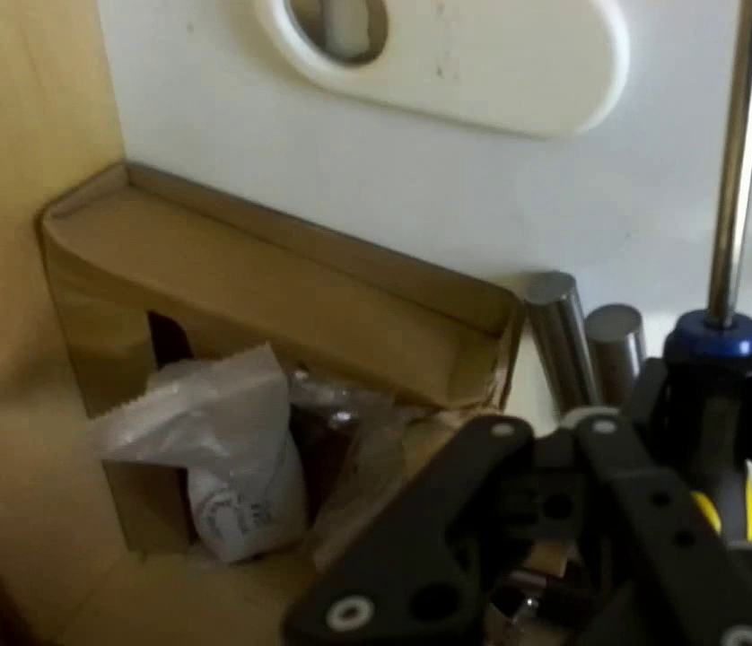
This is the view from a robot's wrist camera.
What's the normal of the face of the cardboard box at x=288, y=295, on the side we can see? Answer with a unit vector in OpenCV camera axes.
(0.18, -0.70, -0.69)

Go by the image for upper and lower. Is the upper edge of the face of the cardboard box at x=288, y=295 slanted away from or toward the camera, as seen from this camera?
away

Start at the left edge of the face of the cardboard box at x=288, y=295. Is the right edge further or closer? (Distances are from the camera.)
further

